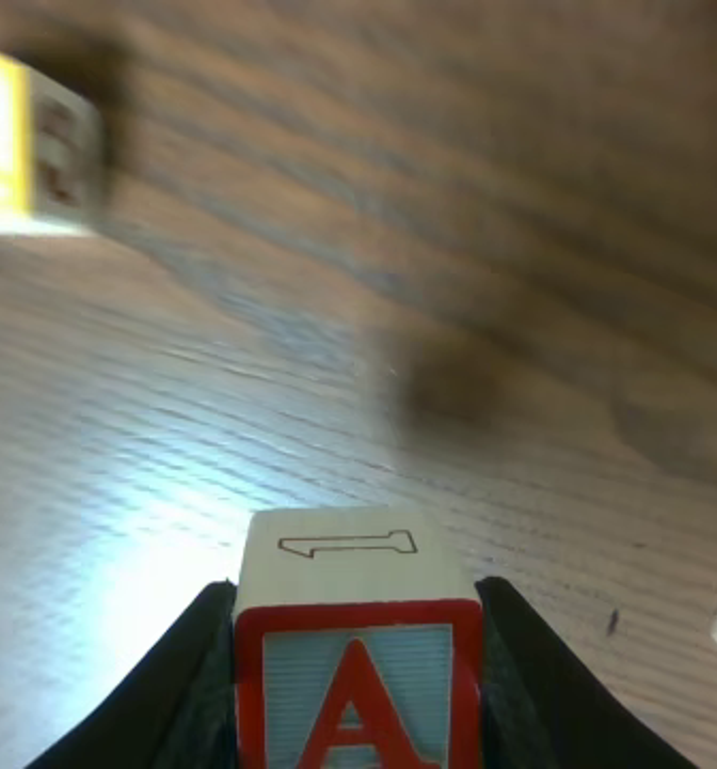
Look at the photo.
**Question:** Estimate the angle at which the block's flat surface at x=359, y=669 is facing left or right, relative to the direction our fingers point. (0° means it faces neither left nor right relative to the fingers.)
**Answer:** Right by 3°.

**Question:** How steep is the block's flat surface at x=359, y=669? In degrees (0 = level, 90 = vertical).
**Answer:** 10°.

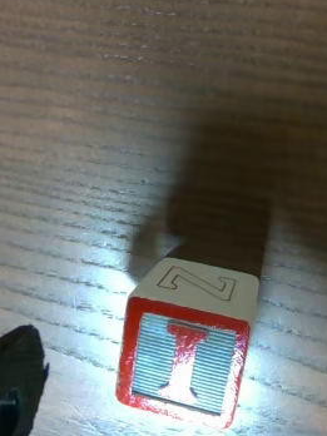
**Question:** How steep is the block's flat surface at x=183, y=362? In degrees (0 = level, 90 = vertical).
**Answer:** 3°.

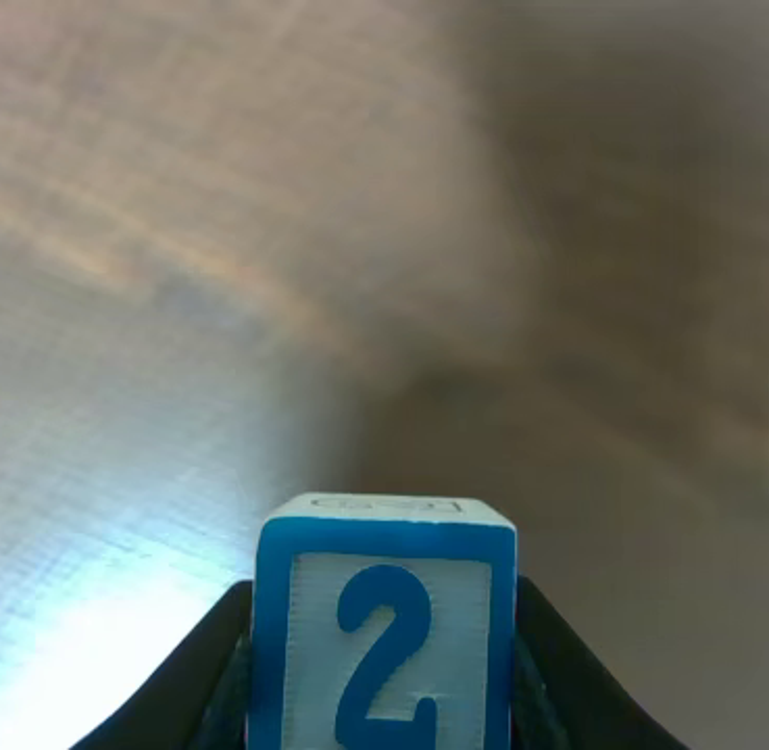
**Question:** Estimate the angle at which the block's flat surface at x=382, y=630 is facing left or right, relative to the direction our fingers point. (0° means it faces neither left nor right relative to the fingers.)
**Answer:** Right by 1°.

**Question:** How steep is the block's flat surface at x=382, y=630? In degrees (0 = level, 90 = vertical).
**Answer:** 2°.

